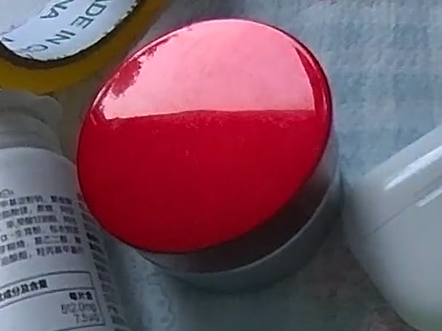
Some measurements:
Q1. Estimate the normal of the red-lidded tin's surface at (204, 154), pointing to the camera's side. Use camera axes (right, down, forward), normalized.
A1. (-0.28, -0.38, -0.88)

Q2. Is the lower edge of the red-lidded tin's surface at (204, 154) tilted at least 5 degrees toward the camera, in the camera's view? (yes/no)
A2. yes

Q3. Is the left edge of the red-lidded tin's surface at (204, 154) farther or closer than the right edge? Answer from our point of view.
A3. farther

